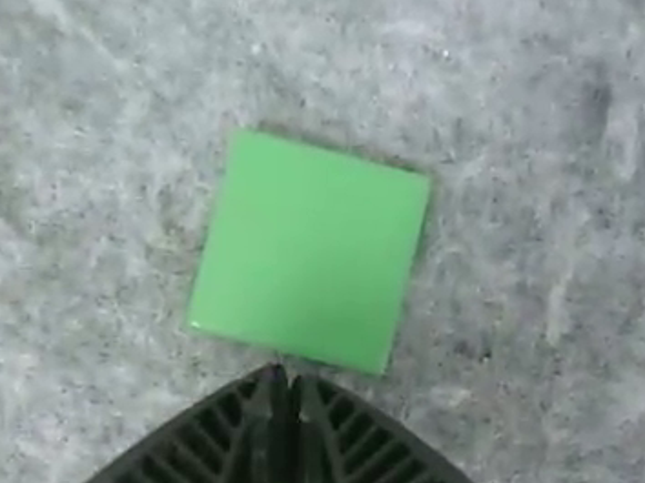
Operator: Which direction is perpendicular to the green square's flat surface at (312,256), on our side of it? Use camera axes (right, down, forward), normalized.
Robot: (0.12, -0.06, -0.99)
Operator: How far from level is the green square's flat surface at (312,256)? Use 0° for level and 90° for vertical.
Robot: 2 degrees
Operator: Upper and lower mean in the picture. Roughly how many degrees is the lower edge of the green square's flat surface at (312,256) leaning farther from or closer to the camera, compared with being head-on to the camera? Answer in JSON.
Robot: {"direction": "closer", "degrees": 3}
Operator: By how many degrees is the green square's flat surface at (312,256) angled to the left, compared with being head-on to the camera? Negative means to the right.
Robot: -6
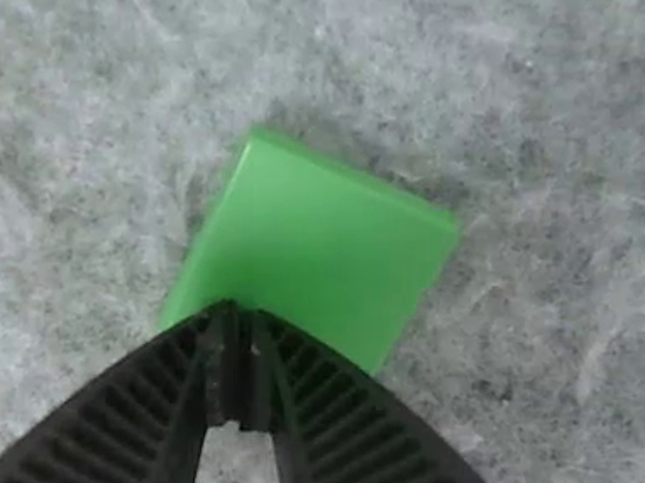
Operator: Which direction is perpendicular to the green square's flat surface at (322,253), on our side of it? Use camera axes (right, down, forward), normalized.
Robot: (0.09, 0.30, -0.95)
